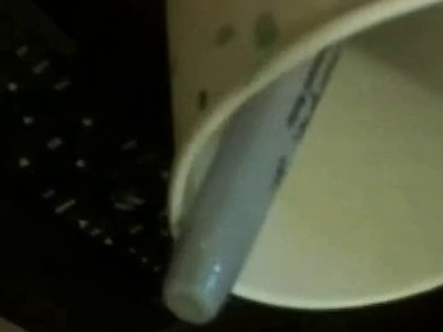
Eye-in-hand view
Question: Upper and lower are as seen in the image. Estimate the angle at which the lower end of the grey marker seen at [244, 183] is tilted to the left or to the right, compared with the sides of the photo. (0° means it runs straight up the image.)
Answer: To the left by 26 degrees

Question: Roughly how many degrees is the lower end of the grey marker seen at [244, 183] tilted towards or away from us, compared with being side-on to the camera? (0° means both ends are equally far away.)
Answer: Towards us by 11 degrees

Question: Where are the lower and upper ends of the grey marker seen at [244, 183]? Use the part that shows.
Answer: [177, 317] and [316, 37]

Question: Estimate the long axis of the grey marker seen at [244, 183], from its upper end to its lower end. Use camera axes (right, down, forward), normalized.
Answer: (-0.44, 0.88, -0.20)

